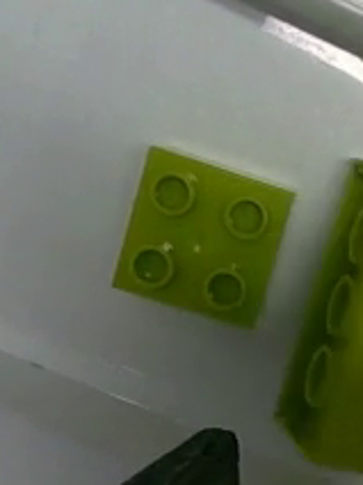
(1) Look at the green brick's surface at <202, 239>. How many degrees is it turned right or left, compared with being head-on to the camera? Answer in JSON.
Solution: {"direction": "left", "degrees": 7}
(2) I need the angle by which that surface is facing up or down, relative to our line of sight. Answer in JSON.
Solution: {"direction": "down", "degrees": 6}
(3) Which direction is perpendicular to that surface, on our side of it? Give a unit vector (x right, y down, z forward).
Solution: [-0.14, 0.10, -0.98]
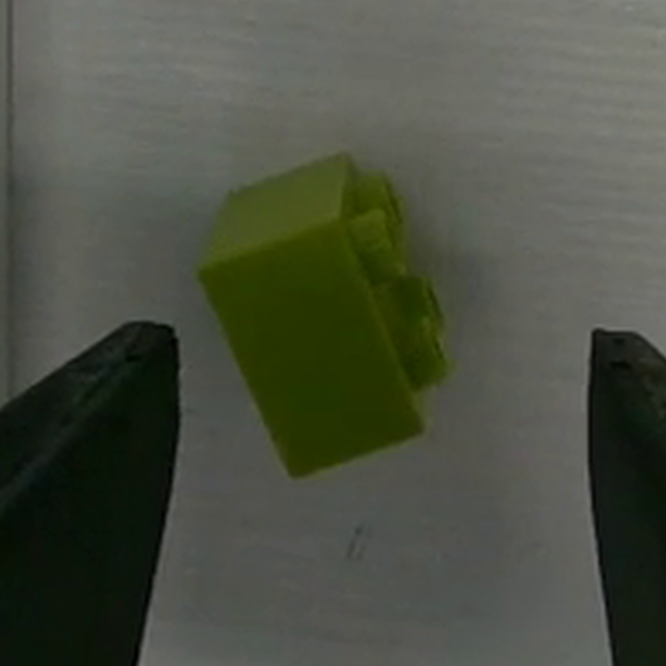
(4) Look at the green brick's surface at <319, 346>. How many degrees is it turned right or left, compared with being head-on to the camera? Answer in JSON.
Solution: {"direction": "left", "degrees": 3}
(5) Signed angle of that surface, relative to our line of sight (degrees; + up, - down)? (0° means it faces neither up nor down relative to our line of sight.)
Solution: -23
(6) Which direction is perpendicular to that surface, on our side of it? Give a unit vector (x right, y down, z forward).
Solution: [-0.04, 0.38, -0.93]
